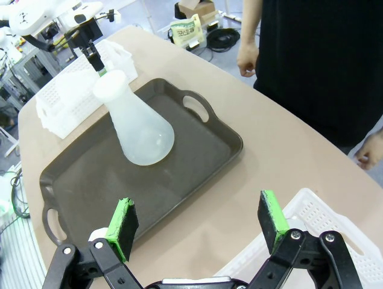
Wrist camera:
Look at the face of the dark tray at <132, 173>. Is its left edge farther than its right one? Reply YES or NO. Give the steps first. Normal (right, down, forward): [-0.23, -0.51, -0.83]
Result: YES
